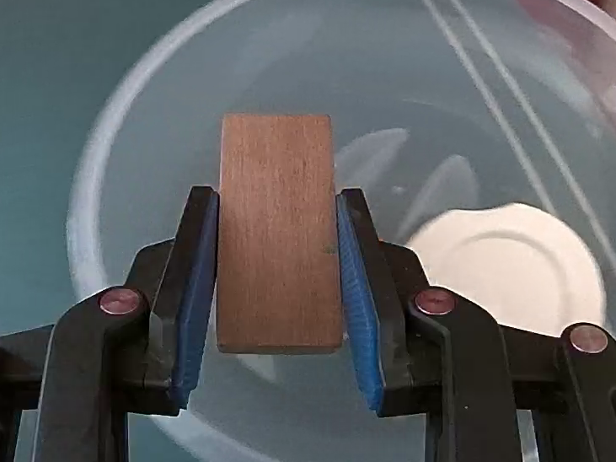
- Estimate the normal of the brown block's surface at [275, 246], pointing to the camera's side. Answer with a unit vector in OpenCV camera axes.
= x=0.00, y=-0.31, z=-0.95
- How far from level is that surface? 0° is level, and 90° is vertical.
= 12 deg
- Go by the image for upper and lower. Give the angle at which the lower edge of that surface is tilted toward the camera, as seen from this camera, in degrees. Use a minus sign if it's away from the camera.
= 16
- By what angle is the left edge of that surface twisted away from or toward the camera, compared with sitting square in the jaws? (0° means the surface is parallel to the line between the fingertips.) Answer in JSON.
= {"direction": "away", "degrees": 4}
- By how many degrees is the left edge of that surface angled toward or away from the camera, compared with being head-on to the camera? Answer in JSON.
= {"direction": "away", "degrees": 3}
